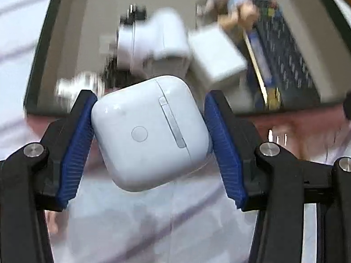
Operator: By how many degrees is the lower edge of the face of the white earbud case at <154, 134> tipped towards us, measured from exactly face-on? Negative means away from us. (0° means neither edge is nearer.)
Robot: 7
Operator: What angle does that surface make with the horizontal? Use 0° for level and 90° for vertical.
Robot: 13 degrees
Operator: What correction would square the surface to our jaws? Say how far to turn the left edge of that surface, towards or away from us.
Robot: Turn it away from us by 3 degrees
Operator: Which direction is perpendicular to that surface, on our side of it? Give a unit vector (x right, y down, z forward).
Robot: (0.17, -0.14, -0.98)
